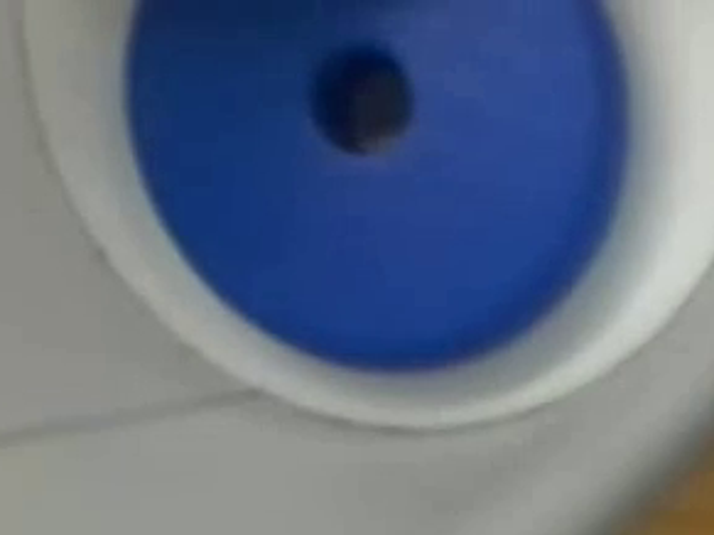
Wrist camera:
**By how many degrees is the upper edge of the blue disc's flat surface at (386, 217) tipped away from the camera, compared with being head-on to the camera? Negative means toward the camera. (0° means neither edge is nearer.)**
6

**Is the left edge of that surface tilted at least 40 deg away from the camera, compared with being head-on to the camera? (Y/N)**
N

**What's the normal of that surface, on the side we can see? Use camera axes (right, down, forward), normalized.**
(-0.29, -0.07, -0.95)

